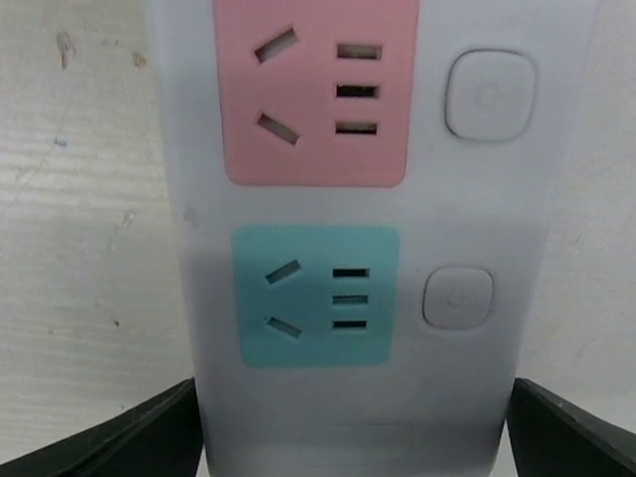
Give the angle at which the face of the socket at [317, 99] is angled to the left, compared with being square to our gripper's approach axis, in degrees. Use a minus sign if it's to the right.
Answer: -3
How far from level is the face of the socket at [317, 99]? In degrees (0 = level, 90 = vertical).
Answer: 2 deg.
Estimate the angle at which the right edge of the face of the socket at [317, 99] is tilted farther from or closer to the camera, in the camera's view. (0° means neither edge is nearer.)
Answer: Closer by 2 deg.
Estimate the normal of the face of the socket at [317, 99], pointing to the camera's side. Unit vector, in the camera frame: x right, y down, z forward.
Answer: x=-0.03, y=0.34, z=-0.94
